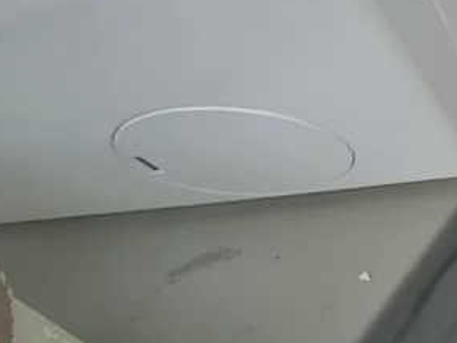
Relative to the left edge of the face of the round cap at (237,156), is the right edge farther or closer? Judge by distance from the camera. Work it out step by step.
Normal (right, down, forward): [-0.15, 0.90, -0.40]
Result: Closer.

